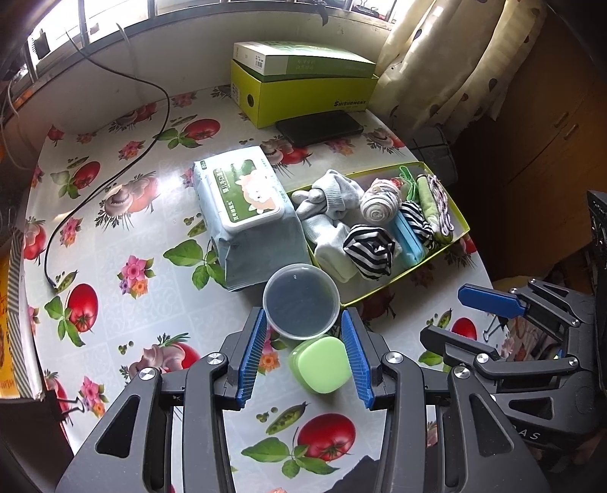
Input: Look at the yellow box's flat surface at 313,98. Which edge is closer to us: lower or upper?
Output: upper
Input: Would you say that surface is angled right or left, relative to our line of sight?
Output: right
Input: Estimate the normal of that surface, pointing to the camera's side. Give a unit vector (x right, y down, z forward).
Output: [0.51, 0.82, -0.27]
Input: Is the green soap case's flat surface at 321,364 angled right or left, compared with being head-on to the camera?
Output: right
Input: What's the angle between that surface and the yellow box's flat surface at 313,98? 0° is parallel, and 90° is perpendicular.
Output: 89°
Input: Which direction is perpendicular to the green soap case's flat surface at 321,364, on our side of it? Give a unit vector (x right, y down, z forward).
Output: [0.16, -0.42, -0.89]
